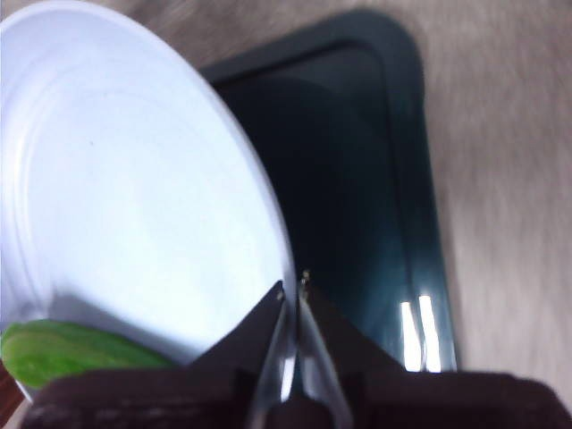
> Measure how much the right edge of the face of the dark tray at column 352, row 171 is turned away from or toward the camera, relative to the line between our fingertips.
Toward the camera by 29 degrees
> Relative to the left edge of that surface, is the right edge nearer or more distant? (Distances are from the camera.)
Nearer
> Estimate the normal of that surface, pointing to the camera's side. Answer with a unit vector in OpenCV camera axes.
[-0.50, 0.13, -0.86]
